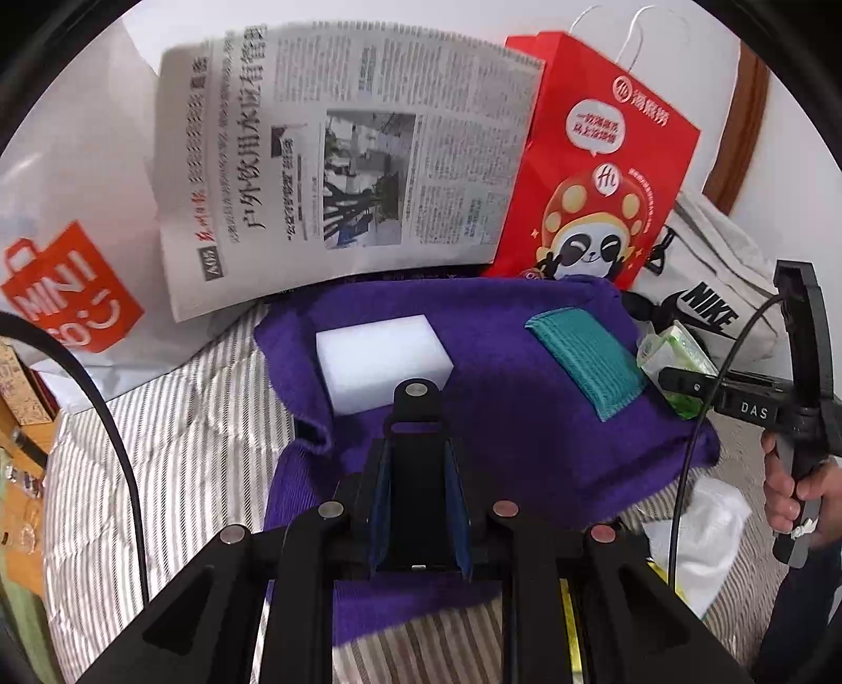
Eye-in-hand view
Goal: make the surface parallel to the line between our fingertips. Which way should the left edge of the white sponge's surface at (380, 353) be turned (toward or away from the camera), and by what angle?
Turn it away from the camera by 10 degrees.
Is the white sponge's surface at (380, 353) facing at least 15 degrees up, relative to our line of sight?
Yes.
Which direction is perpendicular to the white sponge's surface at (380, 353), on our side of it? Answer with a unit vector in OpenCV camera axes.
x=0.20, y=-0.62, z=-0.76
